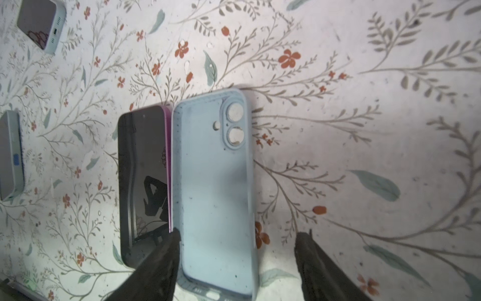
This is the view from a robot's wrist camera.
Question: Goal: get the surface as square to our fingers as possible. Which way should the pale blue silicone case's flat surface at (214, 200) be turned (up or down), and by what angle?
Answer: turn it 29 degrees down

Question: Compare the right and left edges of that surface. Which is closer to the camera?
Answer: right

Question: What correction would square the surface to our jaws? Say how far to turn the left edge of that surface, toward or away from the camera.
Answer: turn it 23 degrees toward the camera

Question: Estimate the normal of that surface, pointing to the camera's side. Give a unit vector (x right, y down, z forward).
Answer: (-0.39, -0.04, -0.92)

